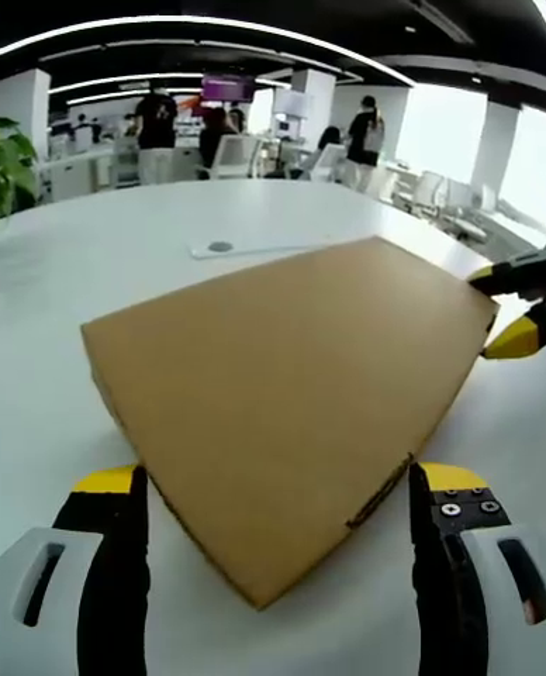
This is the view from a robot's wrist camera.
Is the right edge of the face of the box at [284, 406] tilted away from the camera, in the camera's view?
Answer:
yes
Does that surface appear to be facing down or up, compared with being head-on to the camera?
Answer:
up
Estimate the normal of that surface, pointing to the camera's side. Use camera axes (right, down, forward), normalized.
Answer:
x=0.13, y=-0.75, z=-0.65
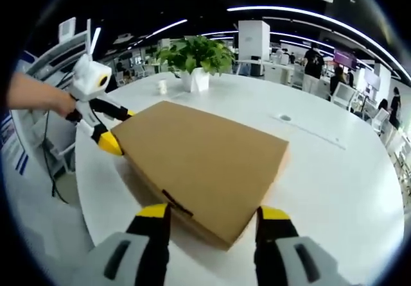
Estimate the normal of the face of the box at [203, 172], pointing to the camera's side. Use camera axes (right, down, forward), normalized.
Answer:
x=-0.07, y=-0.77, z=-0.63
